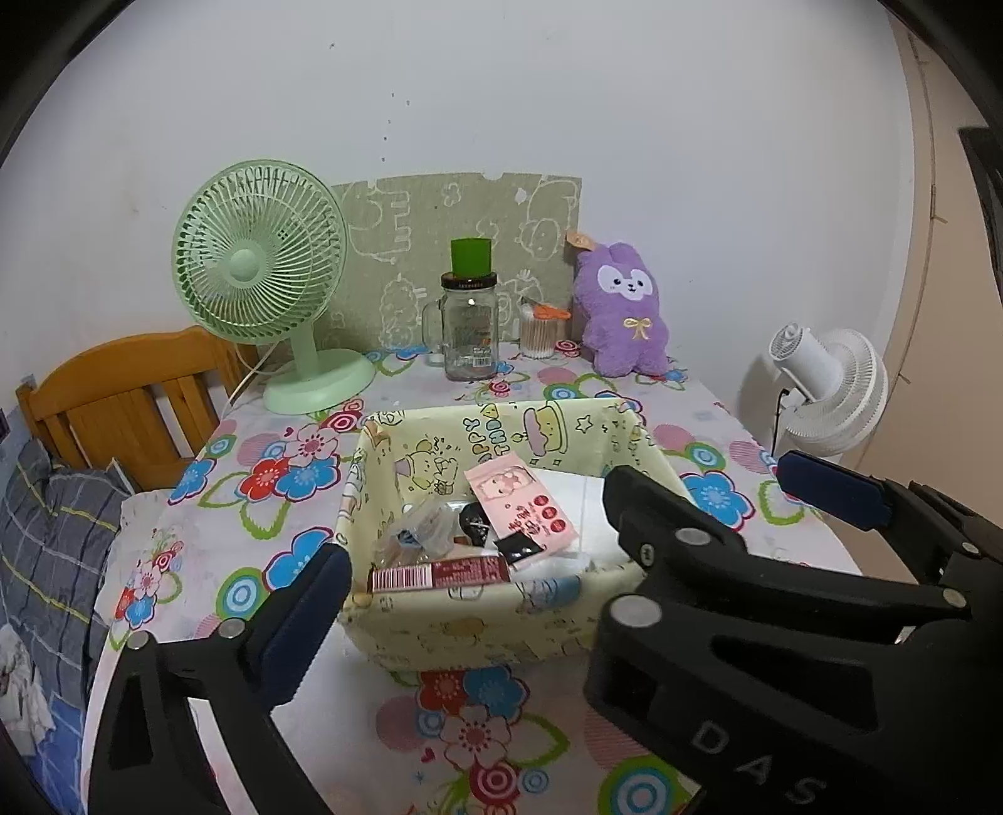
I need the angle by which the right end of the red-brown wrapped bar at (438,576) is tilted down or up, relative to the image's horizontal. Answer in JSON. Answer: {"direction": "up", "degrees": 6}
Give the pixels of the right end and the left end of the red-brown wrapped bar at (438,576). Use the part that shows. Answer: (509,566) and (366,582)
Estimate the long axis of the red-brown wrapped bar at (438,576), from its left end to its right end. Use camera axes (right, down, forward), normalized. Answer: [0.99, -0.13, 0.07]
